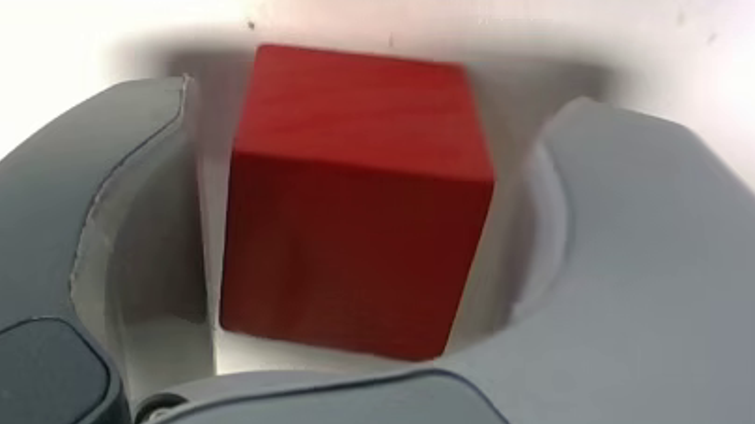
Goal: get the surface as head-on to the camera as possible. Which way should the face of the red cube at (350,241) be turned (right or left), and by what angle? Turn it left by 1°.
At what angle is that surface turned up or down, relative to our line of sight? Down by 28°.
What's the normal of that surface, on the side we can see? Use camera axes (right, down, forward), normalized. [0.05, 0.44, -0.90]
